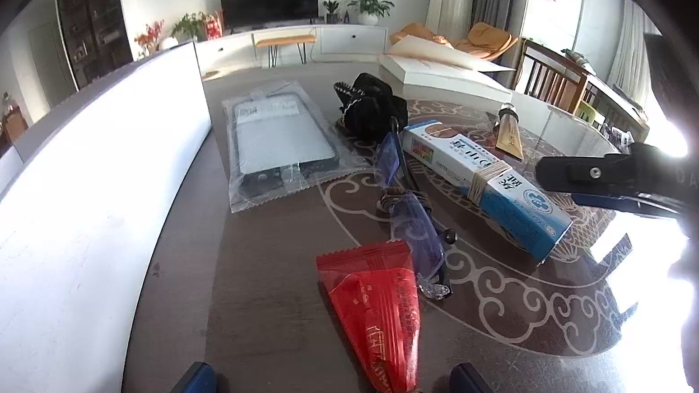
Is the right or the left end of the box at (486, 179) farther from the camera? the left end
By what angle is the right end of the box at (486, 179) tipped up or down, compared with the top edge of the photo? down by 39 degrees
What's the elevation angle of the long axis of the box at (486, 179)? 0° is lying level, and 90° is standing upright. 1 degree
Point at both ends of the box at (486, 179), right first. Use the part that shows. (556, 245) and (407, 125)
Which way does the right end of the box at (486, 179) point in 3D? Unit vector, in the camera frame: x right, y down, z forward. x=0.54, y=0.55, z=-0.63
